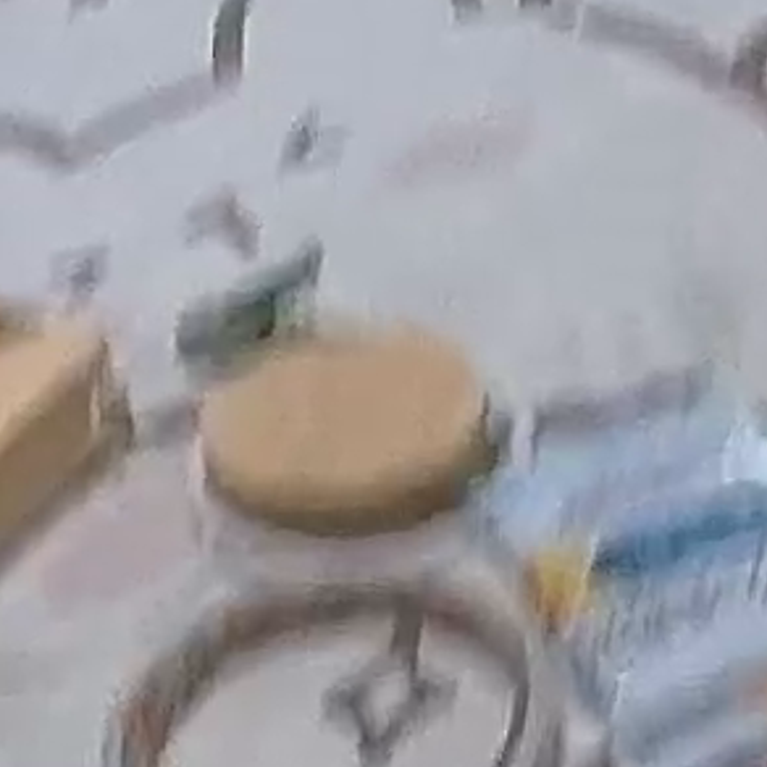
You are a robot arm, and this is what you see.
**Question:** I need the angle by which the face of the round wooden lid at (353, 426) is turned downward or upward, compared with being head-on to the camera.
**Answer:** Up by 53°.

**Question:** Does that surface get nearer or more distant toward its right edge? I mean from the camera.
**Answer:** Nearer.

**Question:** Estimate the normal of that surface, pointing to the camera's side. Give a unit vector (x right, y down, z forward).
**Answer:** [-0.14, -0.80, -0.58]

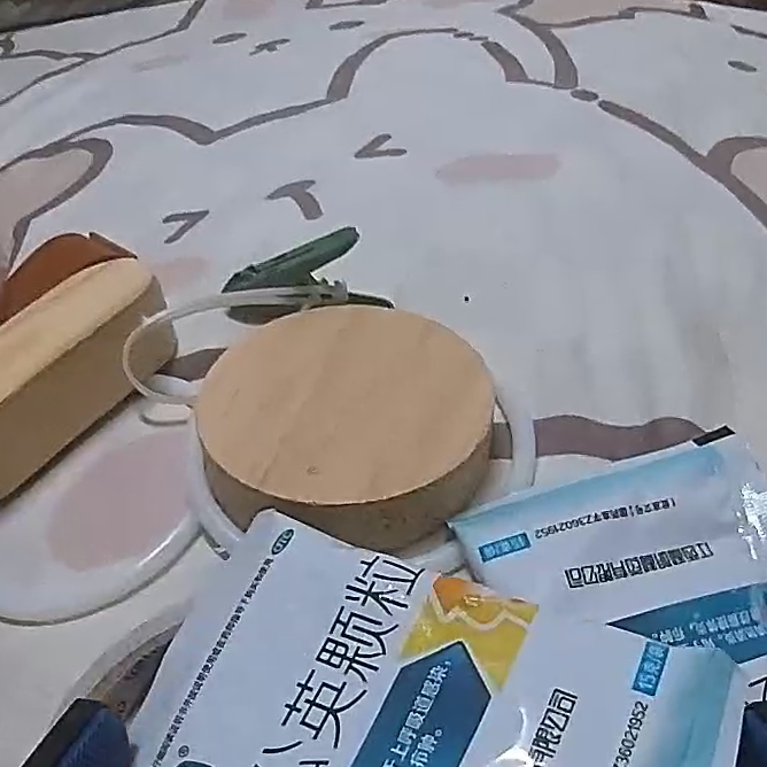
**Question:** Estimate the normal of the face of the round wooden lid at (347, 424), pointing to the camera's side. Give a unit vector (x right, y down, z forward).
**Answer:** [-0.04, -0.73, -0.68]

